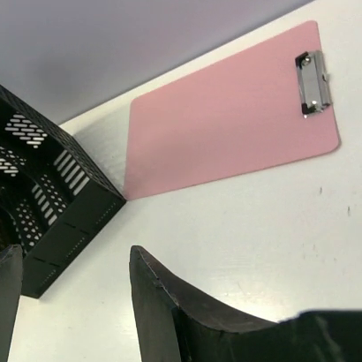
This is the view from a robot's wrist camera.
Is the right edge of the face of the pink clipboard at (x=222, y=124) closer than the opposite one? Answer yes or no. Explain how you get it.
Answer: Normal (right, down, forward): [-0.47, -0.42, -0.78]
Result: yes
